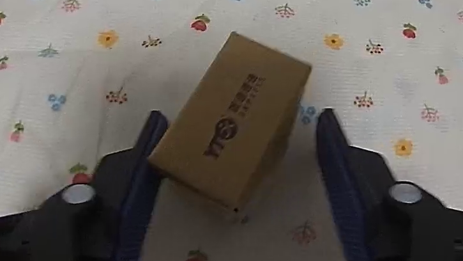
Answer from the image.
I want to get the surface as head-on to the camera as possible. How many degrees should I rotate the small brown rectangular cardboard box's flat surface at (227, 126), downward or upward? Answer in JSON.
{"turn": "down", "degrees": 21}

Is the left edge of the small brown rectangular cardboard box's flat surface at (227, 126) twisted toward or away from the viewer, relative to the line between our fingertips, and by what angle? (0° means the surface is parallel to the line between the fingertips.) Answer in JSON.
{"direction": "toward", "degrees": 1}

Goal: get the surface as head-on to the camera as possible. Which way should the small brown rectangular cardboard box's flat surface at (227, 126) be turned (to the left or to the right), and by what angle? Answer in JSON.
{"turn": "none", "degrees": 0}

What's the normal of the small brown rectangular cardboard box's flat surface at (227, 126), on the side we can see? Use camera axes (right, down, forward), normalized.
x=0.02, y=-0.34, z=-0.94

